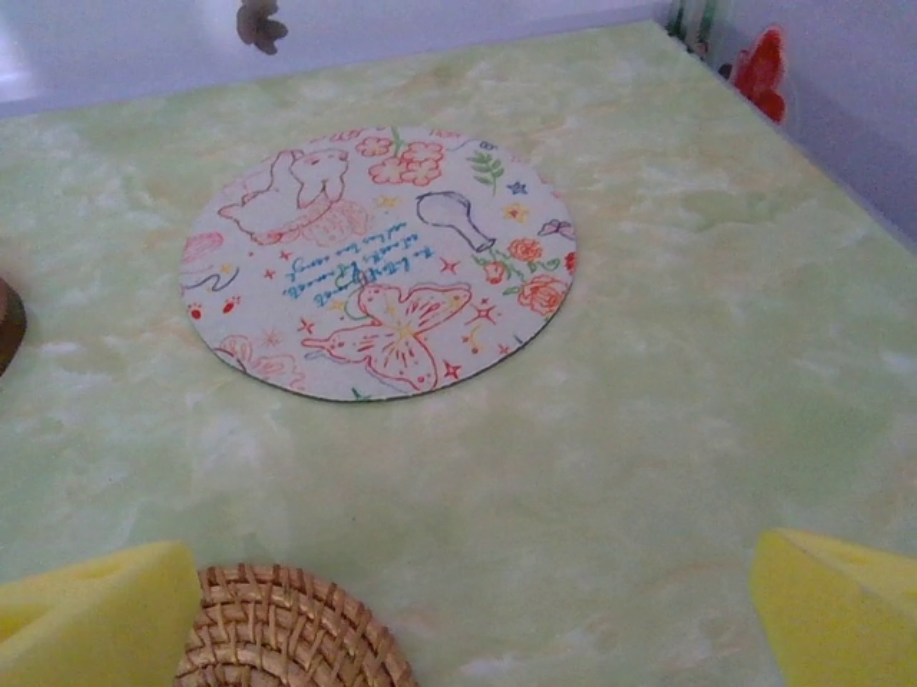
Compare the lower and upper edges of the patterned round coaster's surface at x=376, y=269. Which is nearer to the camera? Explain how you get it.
Normal (right, down, forward): x=-0.06, y=-0.64, z=-0.77
Result: Lower.
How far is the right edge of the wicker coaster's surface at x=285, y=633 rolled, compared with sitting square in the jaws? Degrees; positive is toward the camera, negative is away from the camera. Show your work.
Normal (right, down, forward): x=-0.07, y=-0.64, z=-0.77
Line between the fingertips: x=1.00, y=-0.03, z=-0.02
Result: 2
